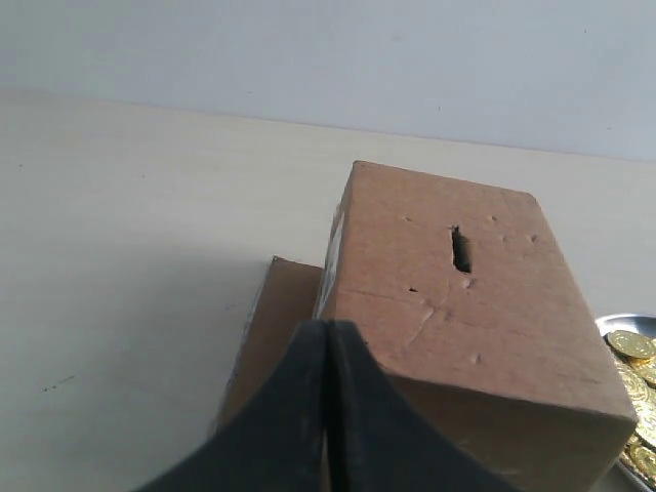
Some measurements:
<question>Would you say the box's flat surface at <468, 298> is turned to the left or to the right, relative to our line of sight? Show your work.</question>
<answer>Normal (right, down, forward): x=0.16, y=-0.79, z=-0.59
Result: to the right</answer>
